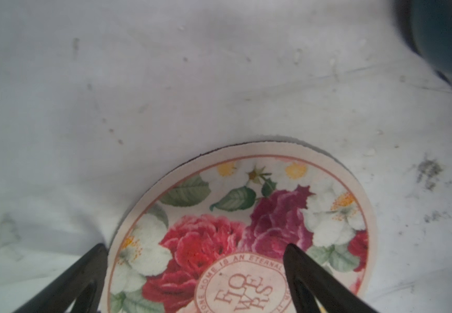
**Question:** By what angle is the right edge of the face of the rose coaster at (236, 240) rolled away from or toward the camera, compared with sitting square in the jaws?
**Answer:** 7 deg away from the camera.

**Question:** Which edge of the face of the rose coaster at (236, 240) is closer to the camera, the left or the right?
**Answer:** The left edge.

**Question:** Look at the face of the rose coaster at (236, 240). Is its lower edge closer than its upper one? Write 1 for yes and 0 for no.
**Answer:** 0

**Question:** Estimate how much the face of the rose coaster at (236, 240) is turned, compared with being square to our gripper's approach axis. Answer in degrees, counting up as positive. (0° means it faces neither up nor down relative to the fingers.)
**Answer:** 11

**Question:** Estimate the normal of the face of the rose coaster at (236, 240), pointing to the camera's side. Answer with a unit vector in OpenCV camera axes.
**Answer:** x=0.27, y=0.28, z=-0.92

